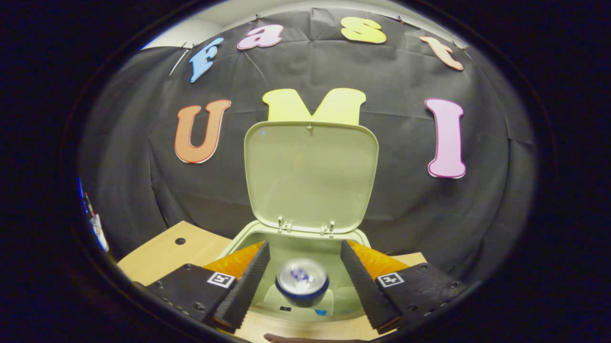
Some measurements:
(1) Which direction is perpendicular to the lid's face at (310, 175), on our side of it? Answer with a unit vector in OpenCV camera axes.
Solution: [-0.12, 0.29, -0.95]
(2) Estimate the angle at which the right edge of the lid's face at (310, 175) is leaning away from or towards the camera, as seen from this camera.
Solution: 5° towards
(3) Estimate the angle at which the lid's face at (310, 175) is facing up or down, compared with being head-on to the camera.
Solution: 19° down
